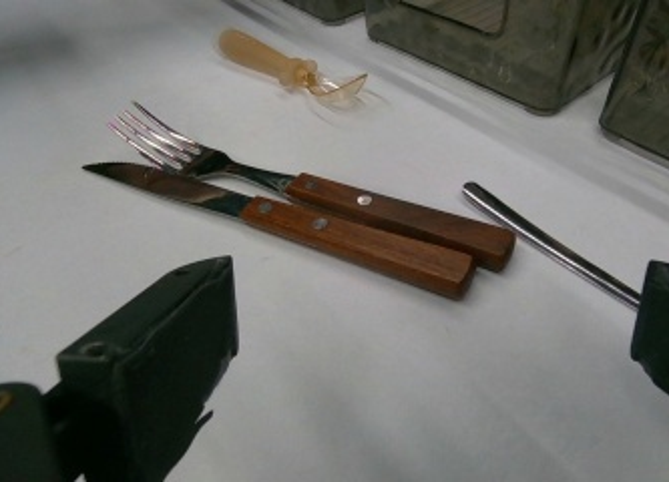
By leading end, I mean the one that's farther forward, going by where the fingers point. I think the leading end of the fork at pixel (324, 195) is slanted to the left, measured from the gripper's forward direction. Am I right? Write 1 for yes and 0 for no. 1
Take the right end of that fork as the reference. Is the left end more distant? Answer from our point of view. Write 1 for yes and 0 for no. 1
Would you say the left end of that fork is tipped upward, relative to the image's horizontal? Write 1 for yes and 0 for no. 1
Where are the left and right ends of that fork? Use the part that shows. (107, 132) and (512, 249)
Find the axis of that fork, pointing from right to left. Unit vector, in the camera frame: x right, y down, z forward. [-0.81, -0.28, 0.51]
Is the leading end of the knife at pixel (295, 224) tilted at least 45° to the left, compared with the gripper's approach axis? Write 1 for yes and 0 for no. 1
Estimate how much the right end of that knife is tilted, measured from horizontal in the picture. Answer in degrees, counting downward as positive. 17
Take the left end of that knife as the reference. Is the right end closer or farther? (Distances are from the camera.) closer
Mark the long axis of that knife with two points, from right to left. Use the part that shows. (471, 279) and (86, 158)
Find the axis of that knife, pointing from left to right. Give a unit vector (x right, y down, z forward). [0.83, 0.27, -0.48]
